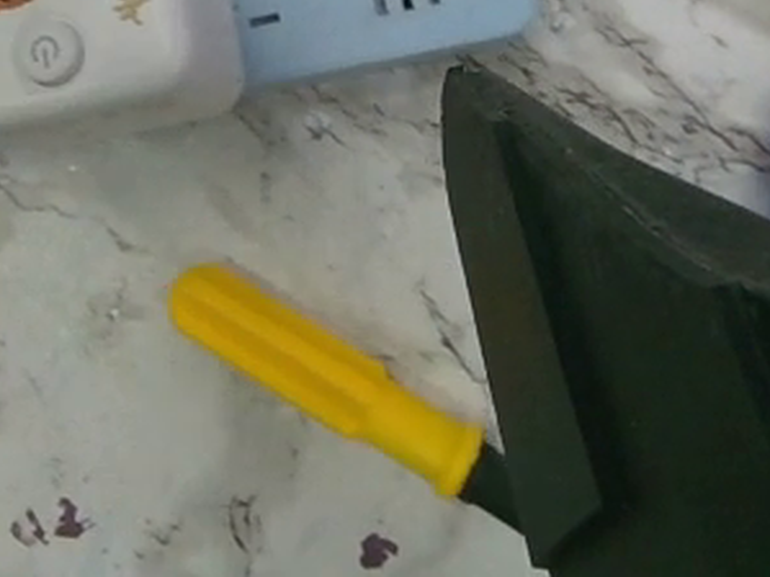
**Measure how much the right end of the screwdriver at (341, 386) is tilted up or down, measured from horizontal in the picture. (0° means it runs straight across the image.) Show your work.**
Ends: right (523, 503); left (177, 279)
Result: 33 degrees down

